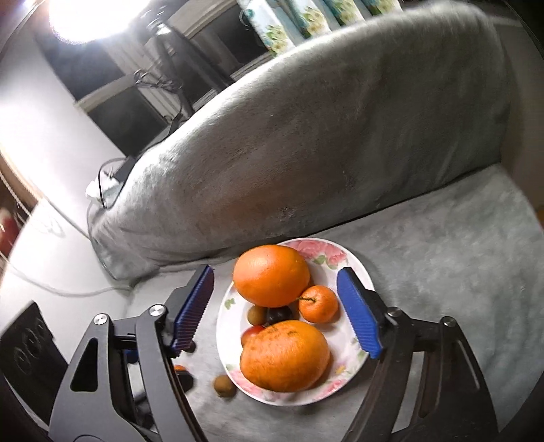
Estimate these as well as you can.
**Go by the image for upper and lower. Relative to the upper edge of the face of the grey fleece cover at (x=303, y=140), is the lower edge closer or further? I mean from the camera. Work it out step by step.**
Normal (right, down, forward): (-0.07, 0.71, -0.70)
Result: Further.

